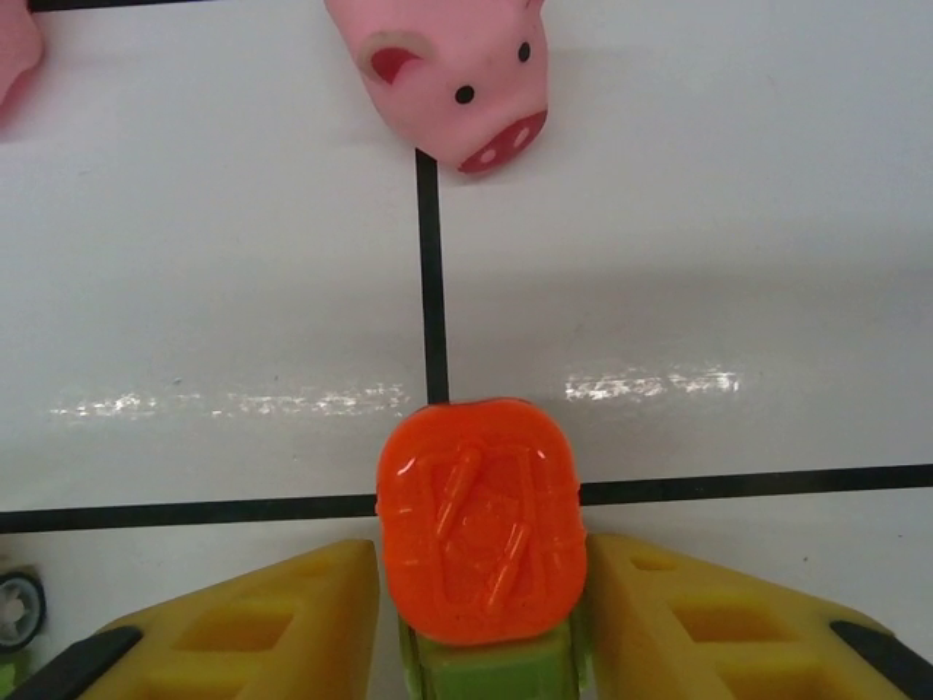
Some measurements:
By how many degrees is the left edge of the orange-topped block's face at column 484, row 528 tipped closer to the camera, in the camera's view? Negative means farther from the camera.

-1

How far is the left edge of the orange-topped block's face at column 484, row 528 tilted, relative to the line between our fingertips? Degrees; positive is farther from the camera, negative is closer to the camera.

2

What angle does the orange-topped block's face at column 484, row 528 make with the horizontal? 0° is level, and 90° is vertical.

1°

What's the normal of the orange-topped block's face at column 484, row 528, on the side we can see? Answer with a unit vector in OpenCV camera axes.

(-0.04, -0.07, -1.00)

